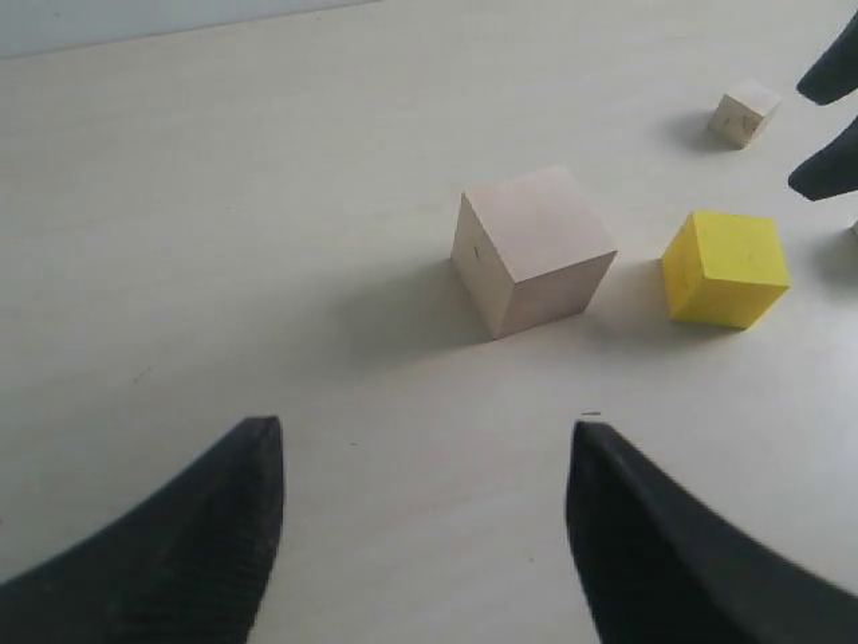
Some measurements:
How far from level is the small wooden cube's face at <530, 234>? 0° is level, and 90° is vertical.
1°

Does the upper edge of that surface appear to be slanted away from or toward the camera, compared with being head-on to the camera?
Away from the camera

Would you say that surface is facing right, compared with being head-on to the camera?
Yes

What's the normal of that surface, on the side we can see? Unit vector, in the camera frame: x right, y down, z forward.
x=0.09, y=-0.49, z=-0.87

